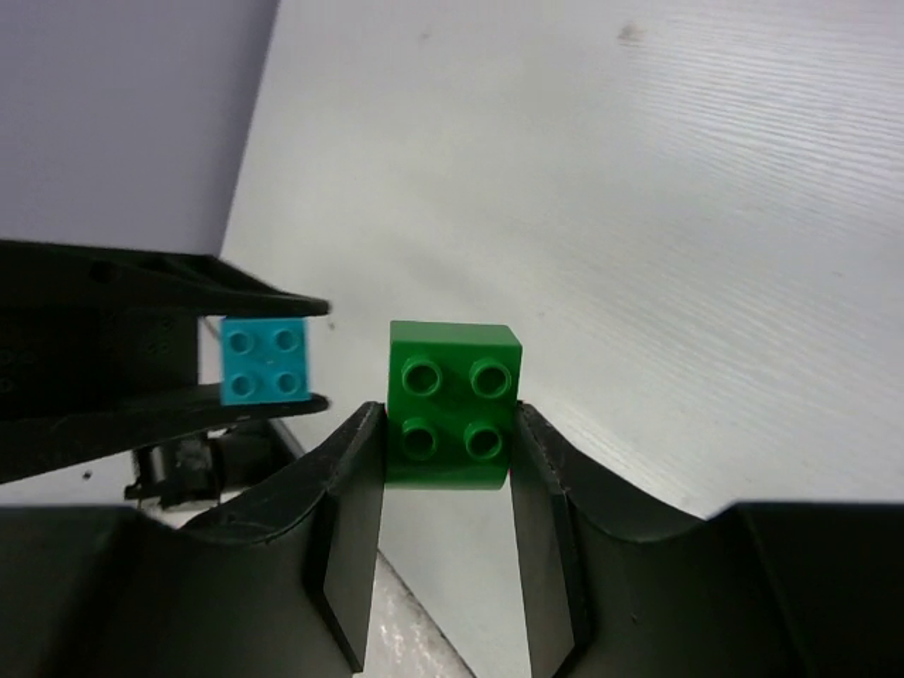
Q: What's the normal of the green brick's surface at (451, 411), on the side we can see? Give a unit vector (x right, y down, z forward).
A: [0.04, 0.12, -0.99]
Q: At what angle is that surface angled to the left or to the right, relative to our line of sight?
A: 2° right
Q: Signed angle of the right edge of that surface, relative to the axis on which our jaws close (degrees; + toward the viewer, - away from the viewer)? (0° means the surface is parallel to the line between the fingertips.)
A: -3
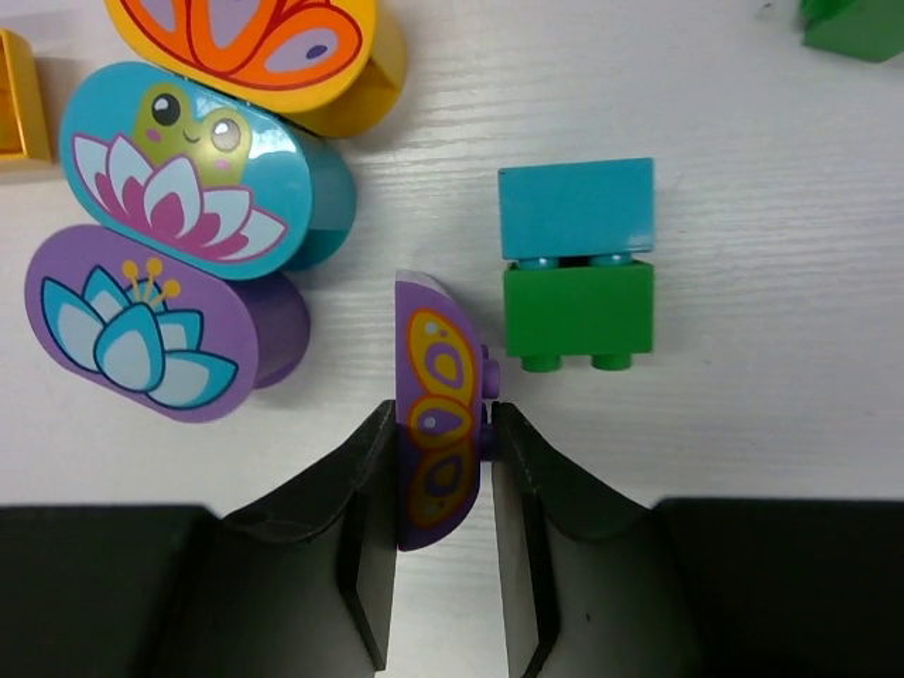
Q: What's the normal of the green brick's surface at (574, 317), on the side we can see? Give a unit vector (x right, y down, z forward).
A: [-0.12, 0.18, -0.98]
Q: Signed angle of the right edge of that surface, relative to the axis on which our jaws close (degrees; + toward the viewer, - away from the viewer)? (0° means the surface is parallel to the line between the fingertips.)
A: 6
